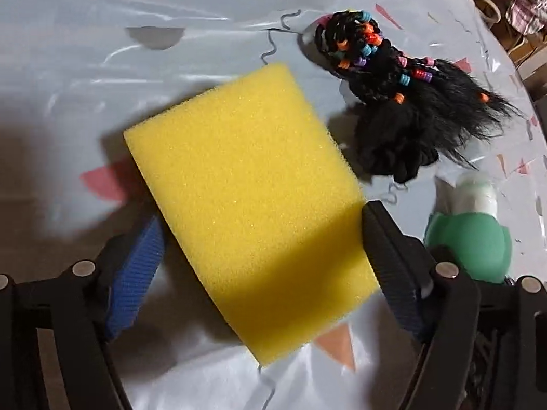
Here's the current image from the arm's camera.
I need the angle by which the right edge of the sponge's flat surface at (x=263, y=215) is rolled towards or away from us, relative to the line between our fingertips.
8 degrees away

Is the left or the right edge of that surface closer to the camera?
left

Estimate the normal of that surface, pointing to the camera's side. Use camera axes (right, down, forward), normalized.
x=0.18, y=-0.09, z=-0.98

